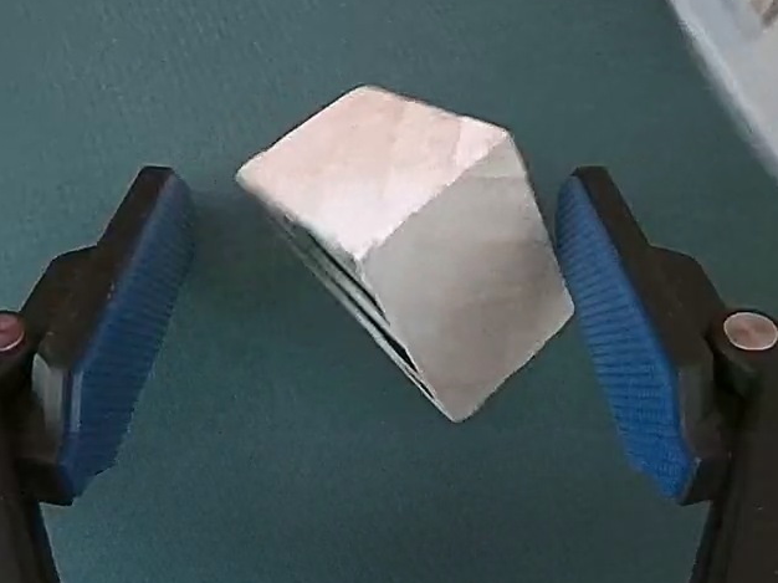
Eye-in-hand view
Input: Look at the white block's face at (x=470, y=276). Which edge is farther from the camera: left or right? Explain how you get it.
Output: Normal (right, down, forward): [0.49, 0.49, -0.72]
Result: right
